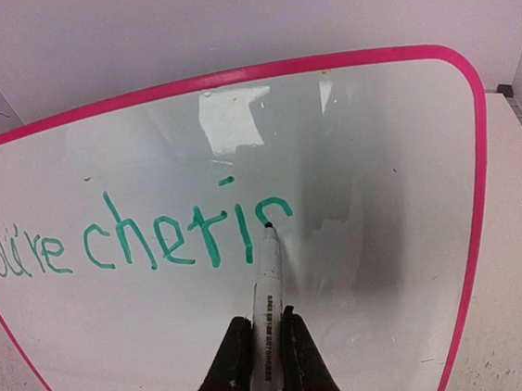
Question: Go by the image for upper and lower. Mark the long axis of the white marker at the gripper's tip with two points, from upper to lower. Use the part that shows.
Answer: (272, 222) and (264, 390)

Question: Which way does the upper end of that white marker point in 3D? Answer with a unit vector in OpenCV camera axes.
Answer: (0.05, -0.39, 0.92)

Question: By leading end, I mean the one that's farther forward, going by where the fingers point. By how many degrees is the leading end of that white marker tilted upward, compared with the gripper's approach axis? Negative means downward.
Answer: -8

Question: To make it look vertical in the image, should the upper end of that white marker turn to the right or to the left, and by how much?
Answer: turn it 3° left

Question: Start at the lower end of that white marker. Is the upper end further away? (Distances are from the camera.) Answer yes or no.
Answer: yes

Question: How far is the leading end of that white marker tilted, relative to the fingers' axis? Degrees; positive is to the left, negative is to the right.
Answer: -2

